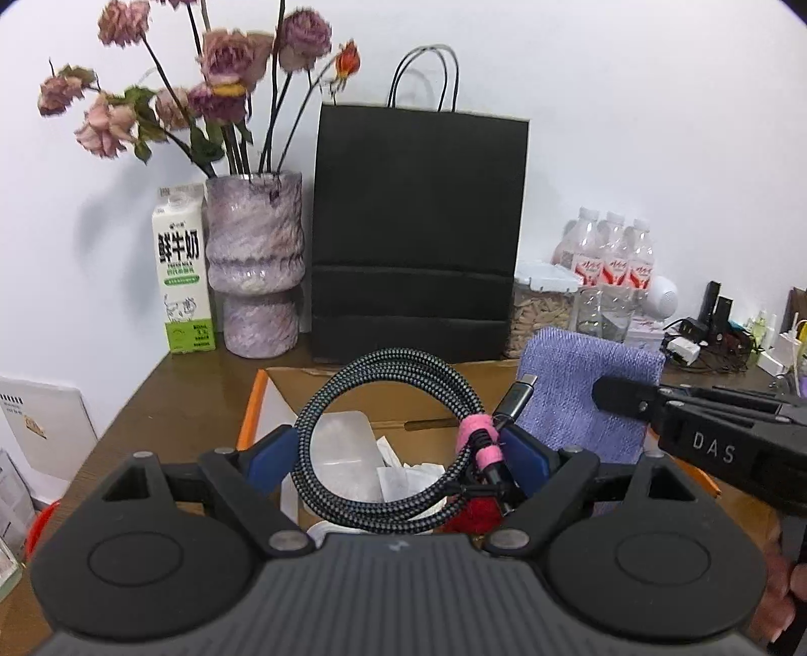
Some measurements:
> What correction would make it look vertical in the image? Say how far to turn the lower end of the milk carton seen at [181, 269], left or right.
turn it 4 degrees left
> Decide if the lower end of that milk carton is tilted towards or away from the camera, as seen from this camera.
away from the camera
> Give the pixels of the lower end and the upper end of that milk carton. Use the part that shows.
[191, 353] and [179, 185]
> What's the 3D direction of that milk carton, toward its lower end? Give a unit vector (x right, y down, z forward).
[-0.08, 0.93, 0.35]
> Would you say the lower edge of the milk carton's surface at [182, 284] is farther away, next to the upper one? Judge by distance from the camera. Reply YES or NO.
YES
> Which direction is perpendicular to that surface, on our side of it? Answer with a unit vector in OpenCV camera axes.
[0.35, 0.37, -0.86]
